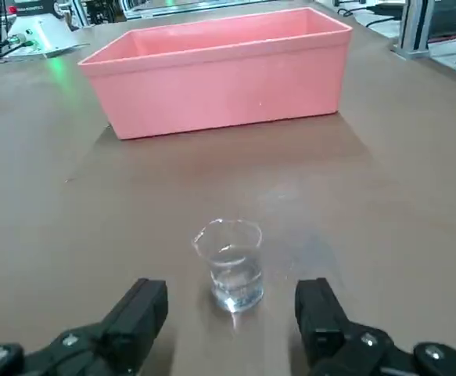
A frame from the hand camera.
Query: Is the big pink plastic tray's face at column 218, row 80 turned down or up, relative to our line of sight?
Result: Down
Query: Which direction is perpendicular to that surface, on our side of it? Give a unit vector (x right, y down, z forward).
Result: x=0.02, y=0.66, z=-0.75
